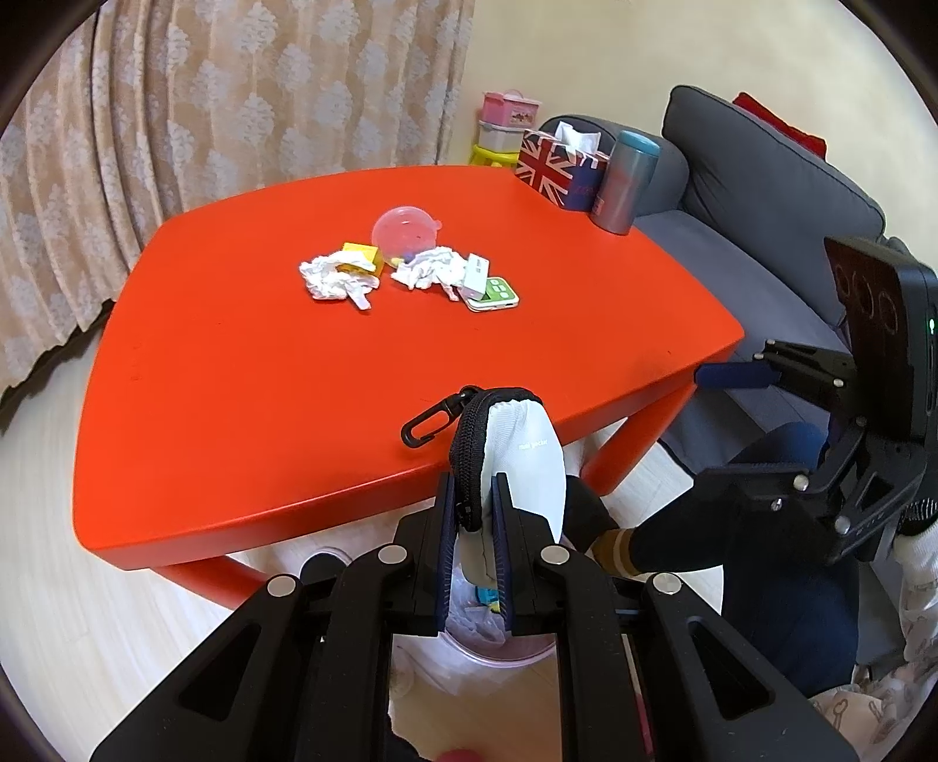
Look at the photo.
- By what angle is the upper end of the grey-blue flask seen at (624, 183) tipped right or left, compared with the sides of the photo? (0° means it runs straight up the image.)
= right by 21 degrees
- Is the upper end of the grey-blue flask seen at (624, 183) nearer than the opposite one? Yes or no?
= yes
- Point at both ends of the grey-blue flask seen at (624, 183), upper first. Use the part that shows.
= (642, 135) and (605, 231)
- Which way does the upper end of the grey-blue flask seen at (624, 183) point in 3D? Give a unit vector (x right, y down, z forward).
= (0.15, -0.64, -0.76)
